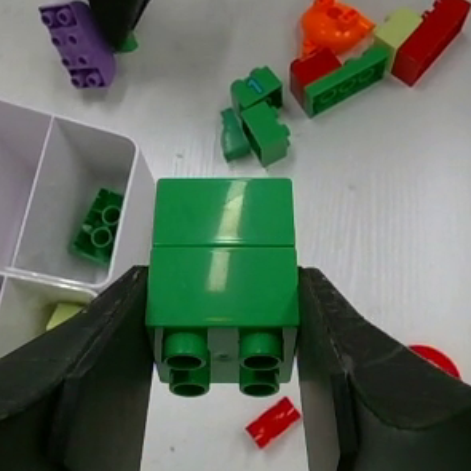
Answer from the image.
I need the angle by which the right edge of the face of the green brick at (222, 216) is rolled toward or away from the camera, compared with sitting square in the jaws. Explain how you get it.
Normal (right, down, forward): [-0.01, -0.54, -0.84]
Line between the fingertips: [1.00, -0.01, -0.02]
Result: away by 1 degree
